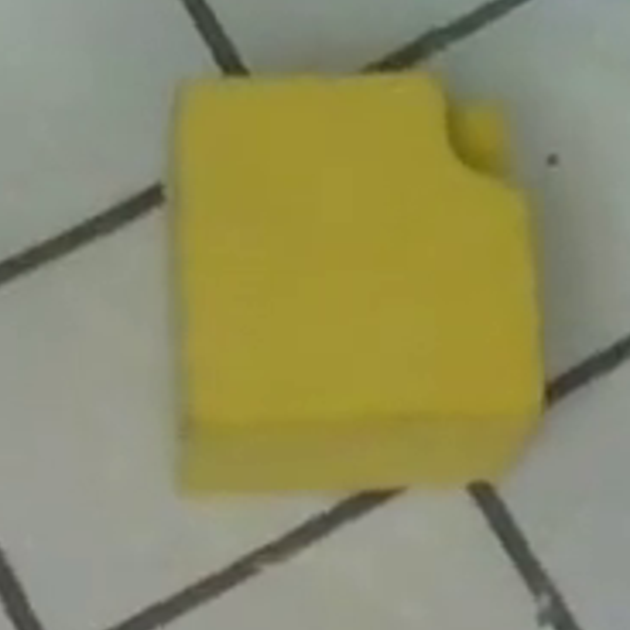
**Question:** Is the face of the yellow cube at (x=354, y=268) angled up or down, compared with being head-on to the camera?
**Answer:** Up

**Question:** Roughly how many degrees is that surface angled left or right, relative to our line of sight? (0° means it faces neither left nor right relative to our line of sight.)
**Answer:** 5° right

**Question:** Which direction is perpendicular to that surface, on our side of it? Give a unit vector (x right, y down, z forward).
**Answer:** (0.07, -0.24, -0.97)

